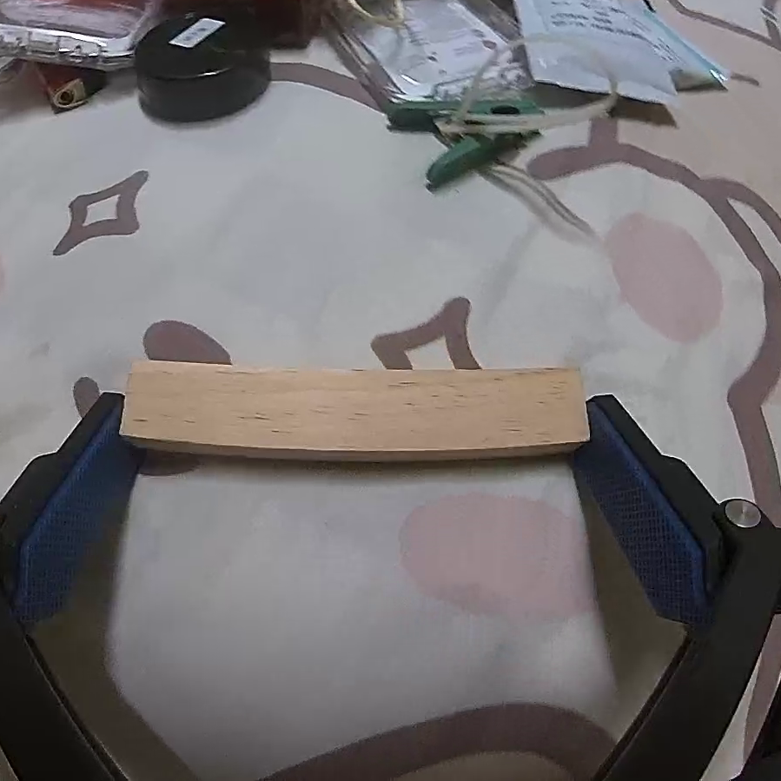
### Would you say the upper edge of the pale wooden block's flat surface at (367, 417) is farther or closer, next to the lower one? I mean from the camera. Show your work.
Normal (right, down, forward): (0.11, -0.27, -0.96)
Result: farther

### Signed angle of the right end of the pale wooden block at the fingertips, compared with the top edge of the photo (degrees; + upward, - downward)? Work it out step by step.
Ends: right (588, 404); left (121, 410)
Result: 1

